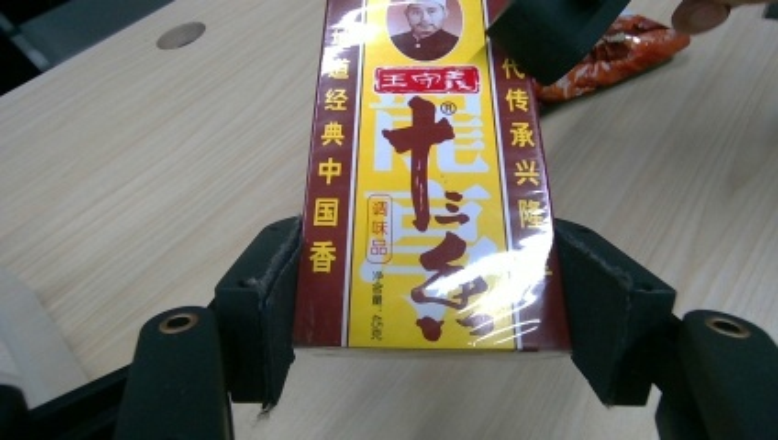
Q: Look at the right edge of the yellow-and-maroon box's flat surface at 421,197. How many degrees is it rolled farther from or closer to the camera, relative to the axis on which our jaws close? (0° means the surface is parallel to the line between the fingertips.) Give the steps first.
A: Normal (right, down, forward): x=-0.04, y=-0.34, z=-0.94
Line between the fingertips: x=1.00, y=0.00, z=0.00
Result: 3 deg closer to the camera
